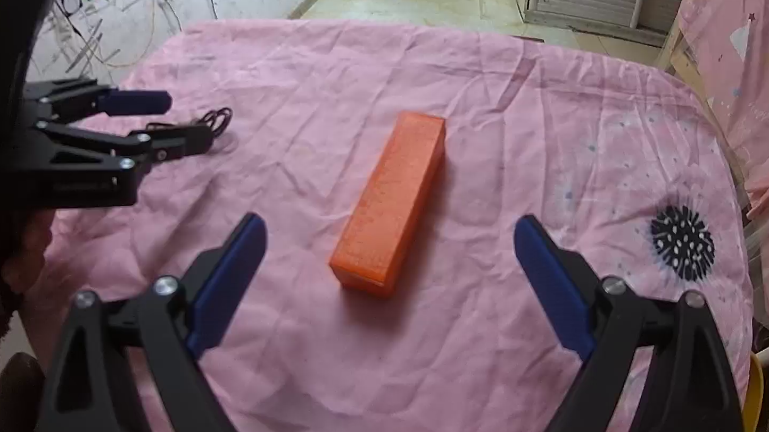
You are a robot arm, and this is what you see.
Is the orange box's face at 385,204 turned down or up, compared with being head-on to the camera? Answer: up
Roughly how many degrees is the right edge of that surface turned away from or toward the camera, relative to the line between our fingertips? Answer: toward by 3 degrees
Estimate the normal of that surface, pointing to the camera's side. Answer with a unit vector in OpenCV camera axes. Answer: x=-0.06, y=-0.47, z=-0.88
